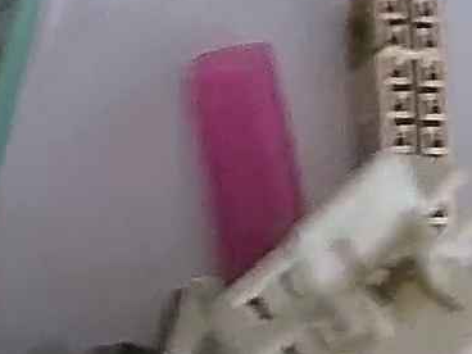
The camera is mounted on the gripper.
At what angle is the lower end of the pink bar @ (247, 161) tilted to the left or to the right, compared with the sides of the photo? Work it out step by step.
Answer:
Ends: lower (261, 275); upper (227, 47)
Result: To the right by 8 deg.
